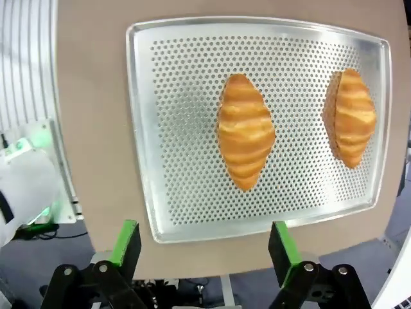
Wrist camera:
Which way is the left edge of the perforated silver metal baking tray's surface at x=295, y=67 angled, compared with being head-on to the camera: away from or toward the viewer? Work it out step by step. Normal (right, down, forward): (0.08, 0.28, -0.96)
Result: Toward the viewer.
